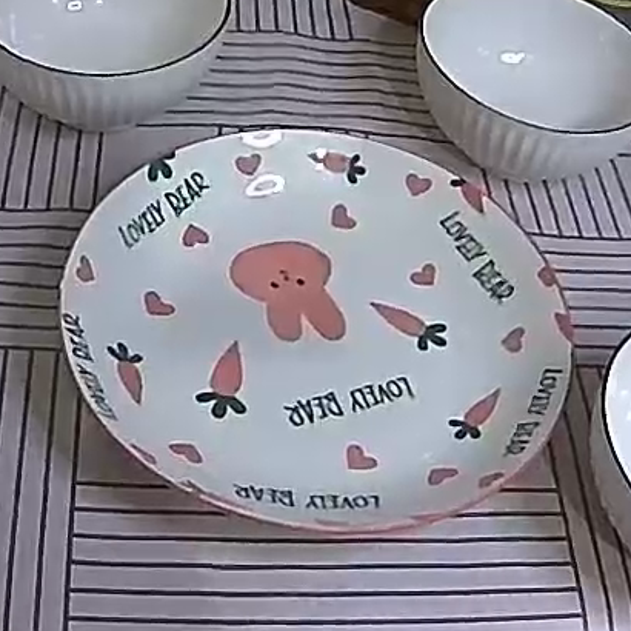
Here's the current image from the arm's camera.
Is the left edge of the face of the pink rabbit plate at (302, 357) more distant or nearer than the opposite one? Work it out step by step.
Normal (right, down, forward): x=0.13, y=-0.63, z=-0.77
Result: nearer
